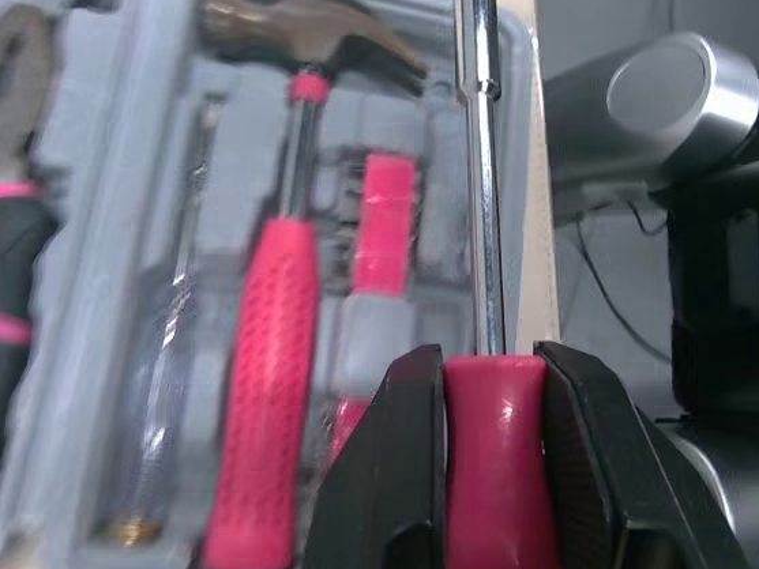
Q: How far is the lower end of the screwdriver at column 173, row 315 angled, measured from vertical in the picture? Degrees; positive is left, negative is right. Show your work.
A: Ends: lower column 136, row 546; upper column 211, row 95
Result: 9
